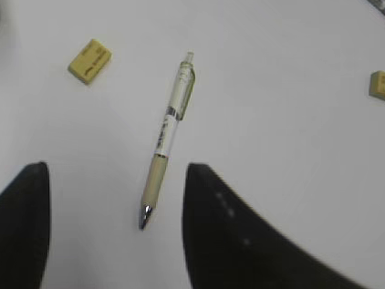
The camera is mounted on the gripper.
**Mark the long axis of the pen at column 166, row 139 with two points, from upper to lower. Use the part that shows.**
column 193, row 53 and column 139, row 228

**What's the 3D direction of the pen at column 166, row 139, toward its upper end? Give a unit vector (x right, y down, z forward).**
(0.27, -0.91, 0.30)

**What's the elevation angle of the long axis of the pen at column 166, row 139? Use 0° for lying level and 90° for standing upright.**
1°

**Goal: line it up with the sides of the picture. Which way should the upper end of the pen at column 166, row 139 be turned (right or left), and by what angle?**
turn it 17° left

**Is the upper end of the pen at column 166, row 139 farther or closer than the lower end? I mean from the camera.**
farther

